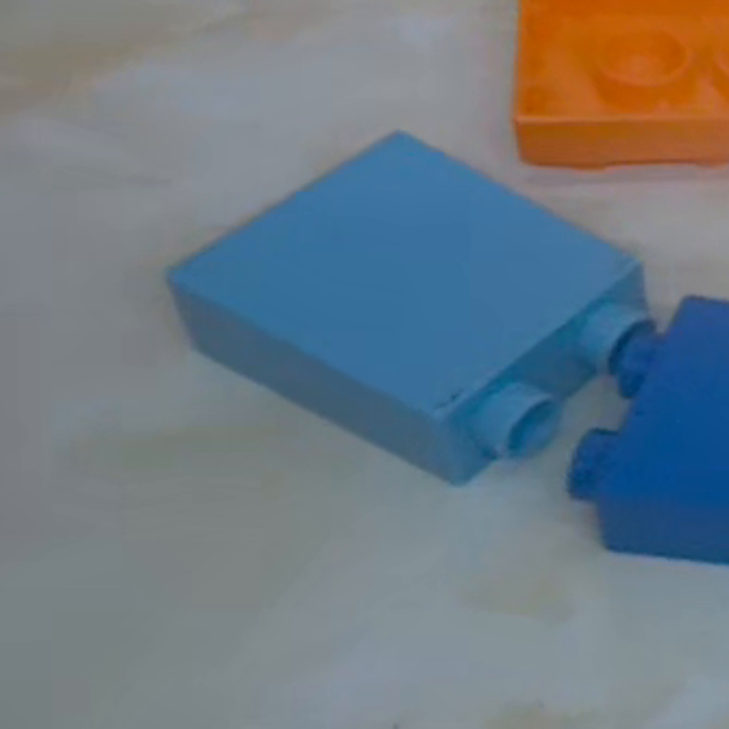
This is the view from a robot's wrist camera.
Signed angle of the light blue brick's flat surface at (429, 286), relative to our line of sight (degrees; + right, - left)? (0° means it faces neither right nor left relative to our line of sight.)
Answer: -11
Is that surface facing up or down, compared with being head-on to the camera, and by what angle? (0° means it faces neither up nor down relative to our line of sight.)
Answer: Up by 39 degrees.
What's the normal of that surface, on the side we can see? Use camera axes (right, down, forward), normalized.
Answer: [-0.17, -0.59, -0.79]
